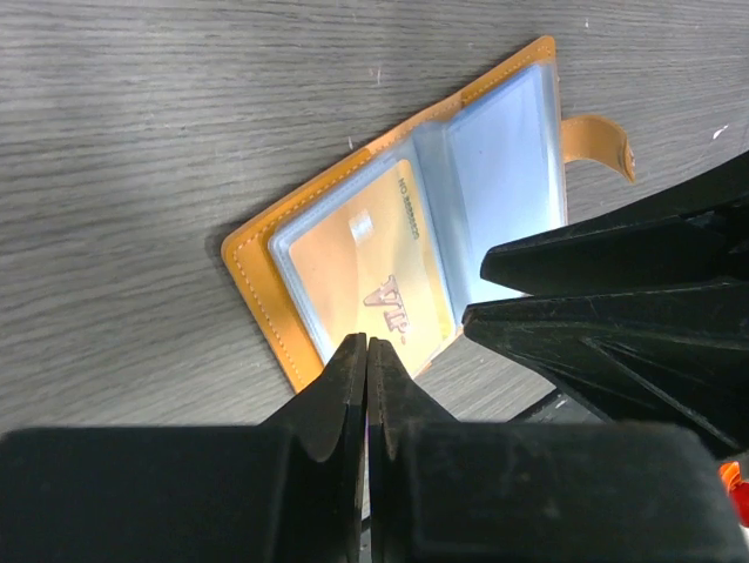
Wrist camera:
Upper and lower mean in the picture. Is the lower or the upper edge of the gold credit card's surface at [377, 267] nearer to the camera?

Upper

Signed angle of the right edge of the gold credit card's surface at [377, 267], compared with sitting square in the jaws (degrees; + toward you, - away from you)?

-40

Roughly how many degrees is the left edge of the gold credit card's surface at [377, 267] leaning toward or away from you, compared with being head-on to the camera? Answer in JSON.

{"direction": "toward", "degrees": 42}

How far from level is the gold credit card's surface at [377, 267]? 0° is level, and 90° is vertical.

3°

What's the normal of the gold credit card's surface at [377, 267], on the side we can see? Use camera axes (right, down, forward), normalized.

[0.64, 0.28, -0.71]

